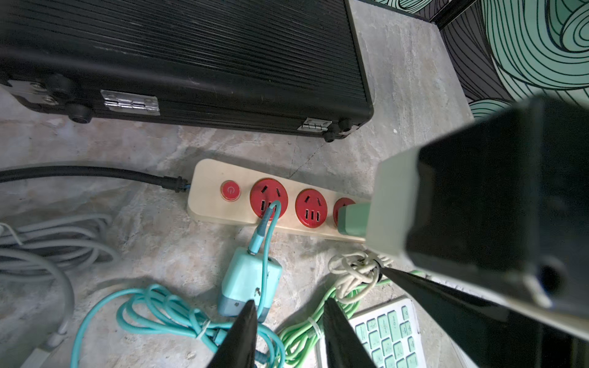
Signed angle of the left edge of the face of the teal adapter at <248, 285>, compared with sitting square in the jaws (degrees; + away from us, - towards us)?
-18
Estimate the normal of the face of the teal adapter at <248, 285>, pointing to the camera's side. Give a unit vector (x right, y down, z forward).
(0.33, -0.11, -0.94)
